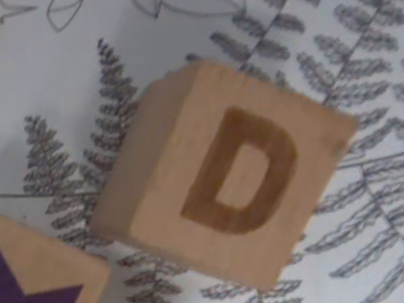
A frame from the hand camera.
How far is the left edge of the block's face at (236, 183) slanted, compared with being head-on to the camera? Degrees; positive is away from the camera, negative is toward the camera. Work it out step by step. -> Normal (right, down, forward): [0.36, -0.03, -0.93]
Result: -23
